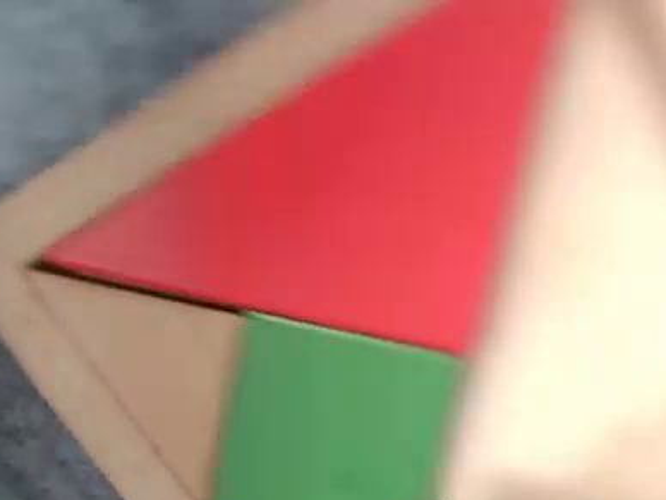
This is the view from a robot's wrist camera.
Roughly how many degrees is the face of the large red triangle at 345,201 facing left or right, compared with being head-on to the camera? left by 7 deg
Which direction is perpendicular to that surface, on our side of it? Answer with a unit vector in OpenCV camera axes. x=-0.14, y=0.01, z=-0.99
